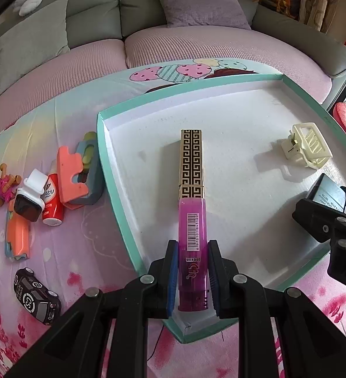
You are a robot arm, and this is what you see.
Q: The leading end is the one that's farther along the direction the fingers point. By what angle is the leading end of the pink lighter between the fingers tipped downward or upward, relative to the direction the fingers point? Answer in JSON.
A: {"direction": "up", "degrees": 46}
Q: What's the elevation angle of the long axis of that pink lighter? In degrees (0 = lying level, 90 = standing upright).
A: 6°
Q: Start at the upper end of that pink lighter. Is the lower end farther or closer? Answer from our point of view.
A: closer
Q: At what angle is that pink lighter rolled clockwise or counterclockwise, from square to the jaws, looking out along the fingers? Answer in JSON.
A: {"direction": "none", "degrees": 0}
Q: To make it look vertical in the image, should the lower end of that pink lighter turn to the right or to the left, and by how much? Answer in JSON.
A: {"turn": "left", "degrees": 1}
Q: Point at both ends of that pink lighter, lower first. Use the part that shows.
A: (193, 311) and (191, 129)
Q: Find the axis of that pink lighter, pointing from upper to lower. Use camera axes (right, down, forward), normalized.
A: [-0.04, 0.85, -0.53]
